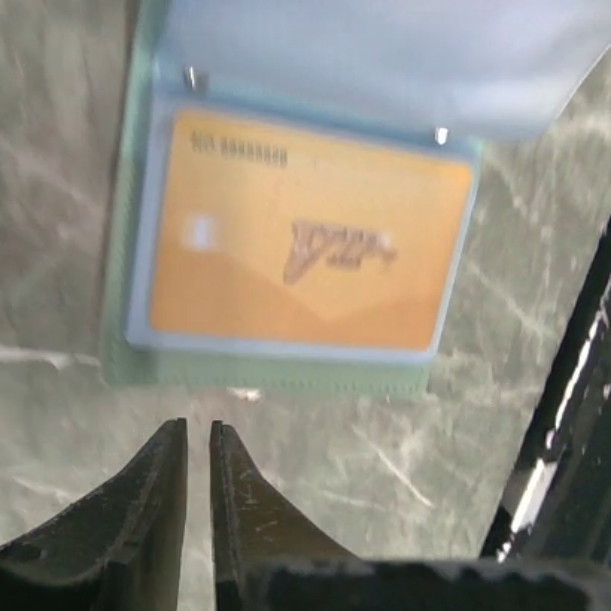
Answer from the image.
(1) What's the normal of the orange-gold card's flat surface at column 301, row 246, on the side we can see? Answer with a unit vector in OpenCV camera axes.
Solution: x=0.34, y=0.30, z=-0.89
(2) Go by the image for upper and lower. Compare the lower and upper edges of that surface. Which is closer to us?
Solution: upper
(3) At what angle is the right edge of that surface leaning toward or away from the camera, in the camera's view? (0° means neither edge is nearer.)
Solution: 20° away
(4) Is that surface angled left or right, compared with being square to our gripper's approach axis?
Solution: right
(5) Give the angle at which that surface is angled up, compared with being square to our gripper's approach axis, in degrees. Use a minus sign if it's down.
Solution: 28
